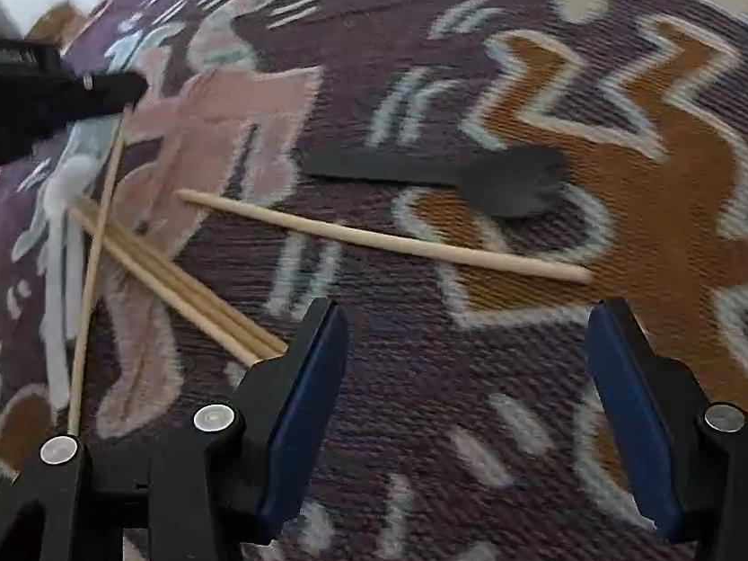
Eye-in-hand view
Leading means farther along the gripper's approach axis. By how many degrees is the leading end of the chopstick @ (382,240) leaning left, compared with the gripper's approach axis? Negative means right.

65

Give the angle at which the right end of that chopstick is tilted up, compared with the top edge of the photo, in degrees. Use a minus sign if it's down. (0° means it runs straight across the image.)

-11

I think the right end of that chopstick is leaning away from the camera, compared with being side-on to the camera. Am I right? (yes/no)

no

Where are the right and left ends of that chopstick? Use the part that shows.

(591,278) and (176,194)

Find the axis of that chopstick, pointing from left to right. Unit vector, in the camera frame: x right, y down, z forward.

x=0.83, y=0.20, z=-0.52

